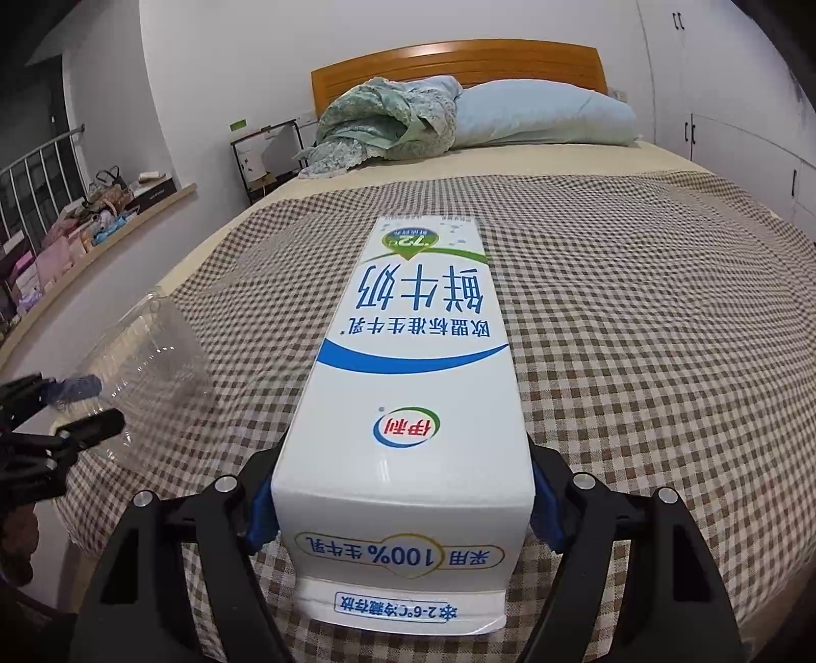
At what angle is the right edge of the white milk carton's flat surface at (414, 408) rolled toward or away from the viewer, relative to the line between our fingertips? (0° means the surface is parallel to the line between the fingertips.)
1 deg toward
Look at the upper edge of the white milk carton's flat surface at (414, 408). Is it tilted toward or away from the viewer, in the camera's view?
away
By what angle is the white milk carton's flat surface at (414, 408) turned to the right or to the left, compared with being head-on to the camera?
0 deg
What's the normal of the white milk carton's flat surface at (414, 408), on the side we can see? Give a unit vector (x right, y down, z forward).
[-0.02, -0.80, -0.60]
